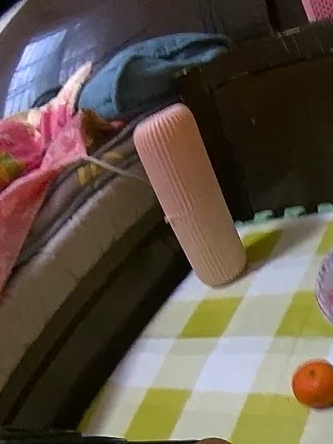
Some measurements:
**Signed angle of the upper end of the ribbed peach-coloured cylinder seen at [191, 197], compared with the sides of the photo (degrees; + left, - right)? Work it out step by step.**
Ends: upper [158, 111]; lower [230, 282]
Result: 23

